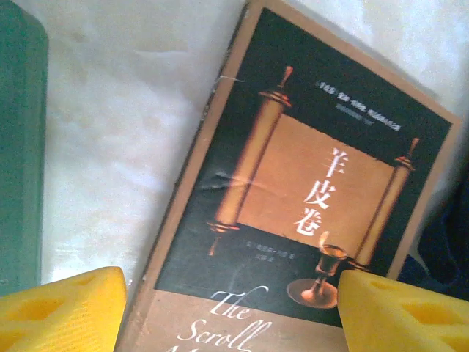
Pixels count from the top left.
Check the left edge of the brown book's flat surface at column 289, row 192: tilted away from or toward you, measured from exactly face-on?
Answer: Toward me.
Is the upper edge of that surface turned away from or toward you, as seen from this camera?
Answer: Toward me.
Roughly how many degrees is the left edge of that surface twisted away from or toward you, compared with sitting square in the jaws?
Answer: Toward me by 17°.
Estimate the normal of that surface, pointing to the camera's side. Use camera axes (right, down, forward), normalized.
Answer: [0.30, 0.18, -0.94]
